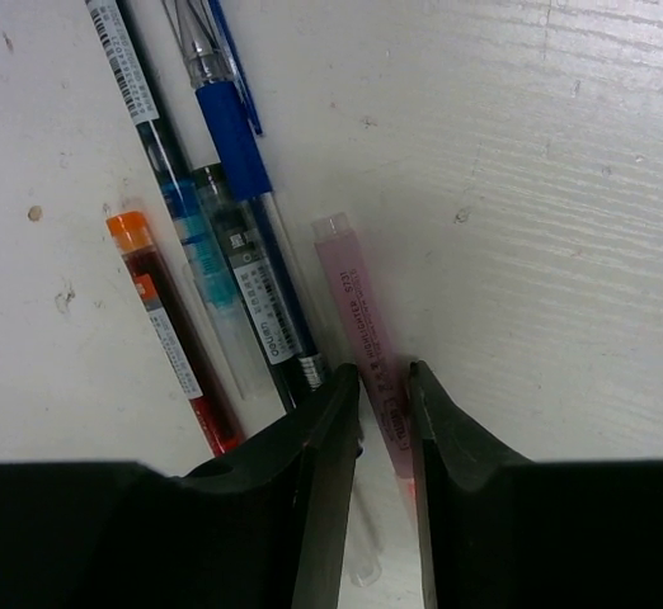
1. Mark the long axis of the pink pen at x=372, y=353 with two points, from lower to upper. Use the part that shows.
x=416, y=494 and x=330, y=216
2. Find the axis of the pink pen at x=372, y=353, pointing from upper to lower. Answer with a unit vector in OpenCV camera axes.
[0.30, 0.93, 0.20]
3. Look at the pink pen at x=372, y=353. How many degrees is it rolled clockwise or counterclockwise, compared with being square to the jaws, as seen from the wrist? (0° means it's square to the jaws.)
18 degrees counterclockwise.
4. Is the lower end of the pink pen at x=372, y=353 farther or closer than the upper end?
Farther.
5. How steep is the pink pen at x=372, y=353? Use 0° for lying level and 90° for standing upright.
1 degree.
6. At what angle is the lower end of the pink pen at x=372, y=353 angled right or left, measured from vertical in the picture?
17 degrees right.
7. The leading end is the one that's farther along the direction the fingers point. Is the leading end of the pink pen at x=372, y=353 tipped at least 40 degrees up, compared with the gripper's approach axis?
Yes.
